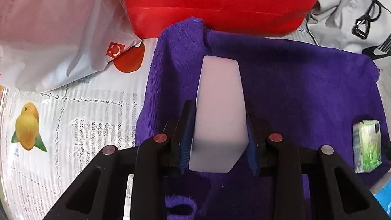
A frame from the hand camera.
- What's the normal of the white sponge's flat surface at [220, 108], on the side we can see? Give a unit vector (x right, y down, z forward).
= [0.01, -0.48, -0.88]
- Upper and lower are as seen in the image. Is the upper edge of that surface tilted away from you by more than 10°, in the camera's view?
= yes
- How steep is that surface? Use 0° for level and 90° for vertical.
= 14°
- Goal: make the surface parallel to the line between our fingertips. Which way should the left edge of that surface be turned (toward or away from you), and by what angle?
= turn it away from me by 6°
